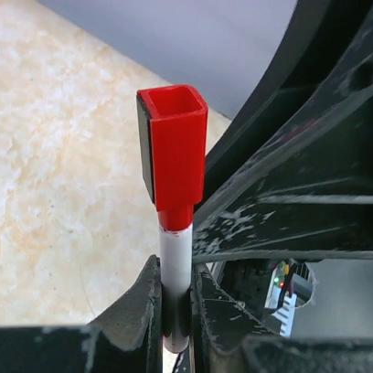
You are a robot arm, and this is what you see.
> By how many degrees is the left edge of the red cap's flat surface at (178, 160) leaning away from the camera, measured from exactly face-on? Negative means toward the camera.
-19
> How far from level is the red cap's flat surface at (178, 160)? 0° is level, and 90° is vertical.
72°
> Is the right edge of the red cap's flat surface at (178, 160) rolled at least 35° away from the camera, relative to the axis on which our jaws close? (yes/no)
No
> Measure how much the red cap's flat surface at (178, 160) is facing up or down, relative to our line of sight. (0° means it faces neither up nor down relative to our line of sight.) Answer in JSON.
{"direction": "down", "degrees": 35}
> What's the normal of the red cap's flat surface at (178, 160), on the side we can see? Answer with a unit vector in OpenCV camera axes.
(0.29, 0.61, -0.73)
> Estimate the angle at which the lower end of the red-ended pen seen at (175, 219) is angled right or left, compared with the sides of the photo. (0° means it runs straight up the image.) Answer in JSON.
{"direction": "right", "degrees": 1}
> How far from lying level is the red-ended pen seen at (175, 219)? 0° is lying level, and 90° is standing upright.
67°
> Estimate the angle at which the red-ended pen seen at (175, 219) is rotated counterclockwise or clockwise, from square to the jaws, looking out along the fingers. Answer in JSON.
{"direction": "none", "degrees": 0}
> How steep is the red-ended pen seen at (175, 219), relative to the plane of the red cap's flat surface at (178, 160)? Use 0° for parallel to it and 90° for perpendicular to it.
4°
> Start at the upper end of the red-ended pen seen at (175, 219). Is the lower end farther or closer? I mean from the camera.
Farther
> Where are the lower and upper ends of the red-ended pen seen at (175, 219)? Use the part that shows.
(178, 352) and (172, 85)
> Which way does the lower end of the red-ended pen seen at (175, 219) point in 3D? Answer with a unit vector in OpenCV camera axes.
(-0.01, 0.72, 0.69)
